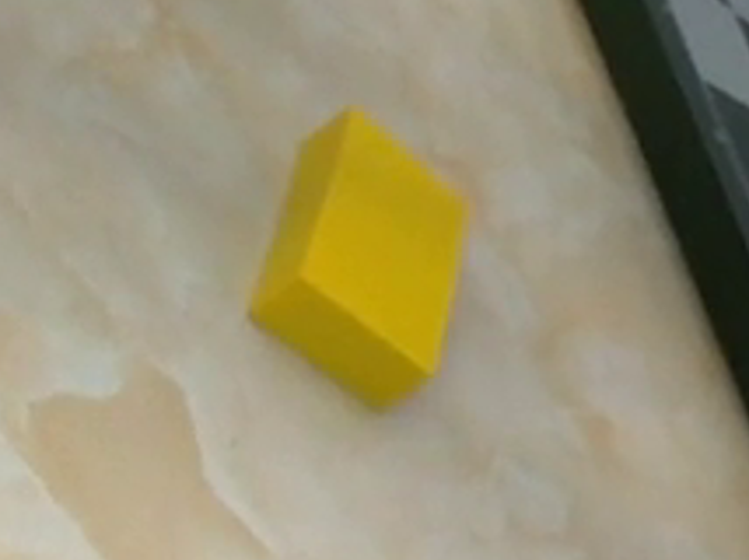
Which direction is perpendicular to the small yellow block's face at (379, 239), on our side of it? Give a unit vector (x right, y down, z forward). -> x=0.61, y=-0.56, z=-0.56
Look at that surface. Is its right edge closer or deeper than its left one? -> deeper
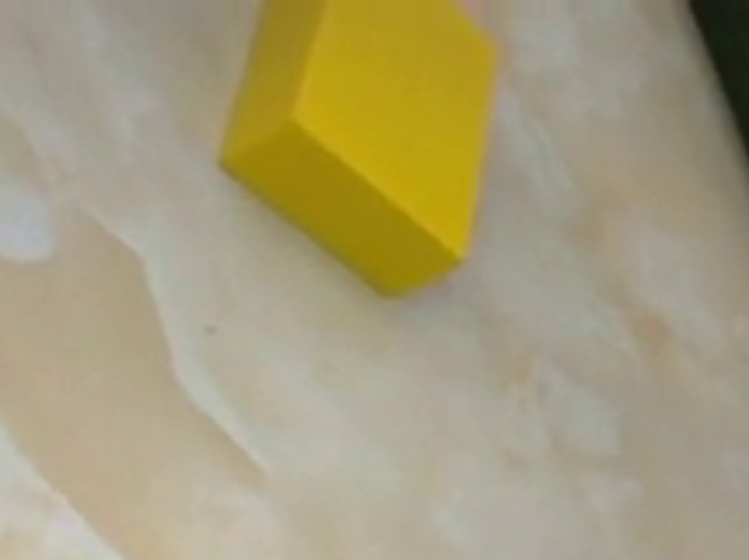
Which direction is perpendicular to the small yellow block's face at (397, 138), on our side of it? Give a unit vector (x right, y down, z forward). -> x=0.65, y=-0.49, z=-0.58
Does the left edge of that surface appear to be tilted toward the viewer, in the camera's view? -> yes
